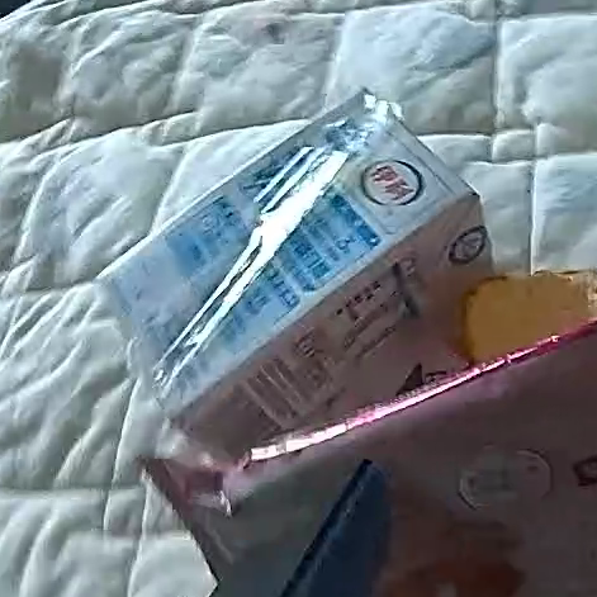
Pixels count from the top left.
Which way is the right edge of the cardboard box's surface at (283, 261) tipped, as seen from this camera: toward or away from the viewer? toward
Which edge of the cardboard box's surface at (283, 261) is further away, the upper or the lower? the upper edge
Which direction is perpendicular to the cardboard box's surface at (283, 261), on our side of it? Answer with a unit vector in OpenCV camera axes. (-0.33, -0.51, -0.79)
